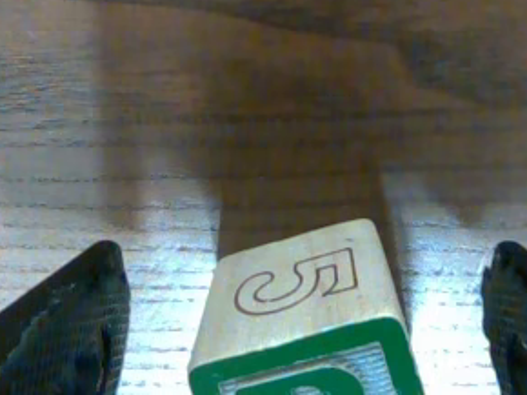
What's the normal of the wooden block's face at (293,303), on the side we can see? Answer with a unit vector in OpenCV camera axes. (-0.30, -0.87, -0.40)
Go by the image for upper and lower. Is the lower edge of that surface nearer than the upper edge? yes
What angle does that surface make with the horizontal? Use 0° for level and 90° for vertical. 87°
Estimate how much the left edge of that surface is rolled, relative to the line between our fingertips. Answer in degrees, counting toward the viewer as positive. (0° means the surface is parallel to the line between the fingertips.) -17
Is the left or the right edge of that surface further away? the left edge
